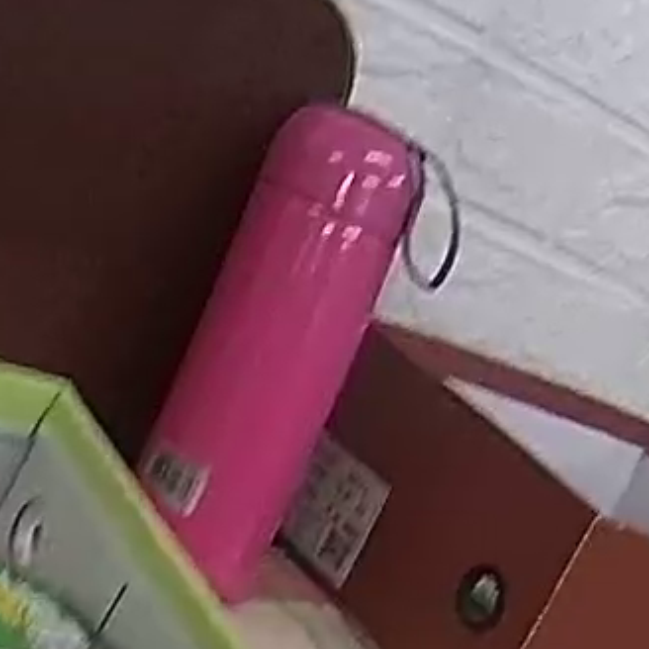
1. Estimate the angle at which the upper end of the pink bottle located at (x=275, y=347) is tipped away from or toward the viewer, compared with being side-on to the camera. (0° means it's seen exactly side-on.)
0 deg
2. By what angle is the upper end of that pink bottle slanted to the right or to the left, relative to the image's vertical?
22 deg right
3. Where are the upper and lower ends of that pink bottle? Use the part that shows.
(x=362, y=115) and (x=176, y=576)
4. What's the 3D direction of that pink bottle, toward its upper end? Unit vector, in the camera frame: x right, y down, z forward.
[0.40, -0.92, 0.03]
